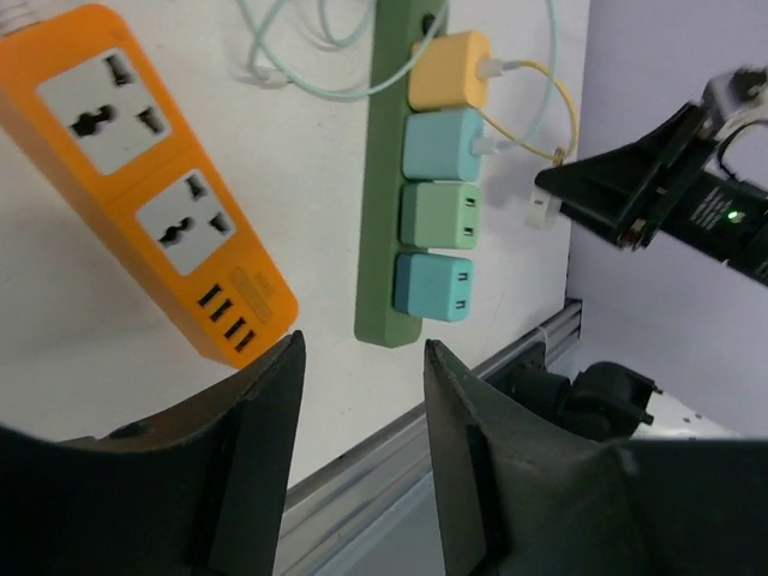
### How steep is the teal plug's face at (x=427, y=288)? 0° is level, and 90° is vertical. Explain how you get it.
Normal (right, down, forward): (-0.60, 0.09, -0.79)
Up: (0.78, 0.14, -0.61)
Result: 89°

